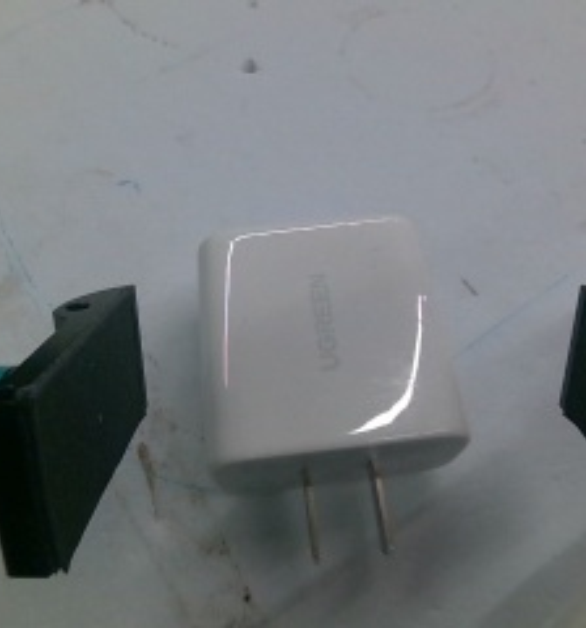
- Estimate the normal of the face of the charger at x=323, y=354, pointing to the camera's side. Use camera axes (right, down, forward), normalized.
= [-0.03, -0.47, -0.88]
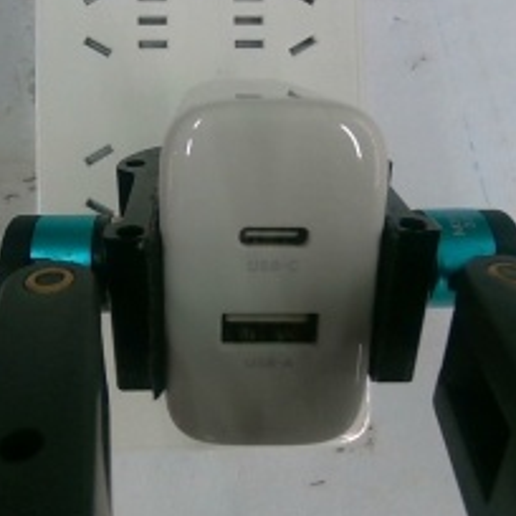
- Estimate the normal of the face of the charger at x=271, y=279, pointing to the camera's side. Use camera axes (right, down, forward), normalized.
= [0.07, 0.27, -0.96]
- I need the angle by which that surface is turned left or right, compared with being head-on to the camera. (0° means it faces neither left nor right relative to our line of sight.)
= 6° right
